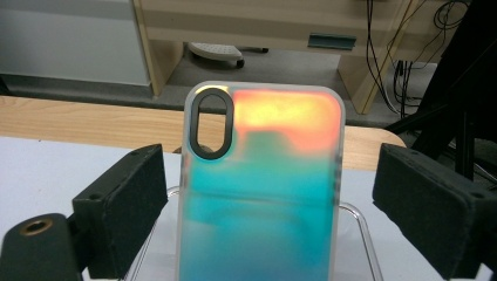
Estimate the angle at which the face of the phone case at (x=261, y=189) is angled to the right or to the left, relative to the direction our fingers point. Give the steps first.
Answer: Normal (right, down, forward): (0.02, -0.01, -1.00)
Fingers: (-0.01, -0.31, 0.95)
Result: To the right by 1°.
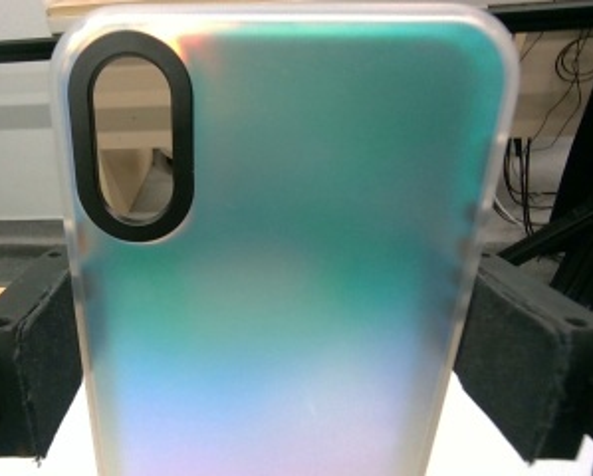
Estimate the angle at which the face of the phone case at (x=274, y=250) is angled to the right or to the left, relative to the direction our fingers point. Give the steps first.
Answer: Normal (right, down, forward): (0.17, 0.38, -0.91)
Fingers: (-0.16, -0.31, 0.94)
Result: 0°.
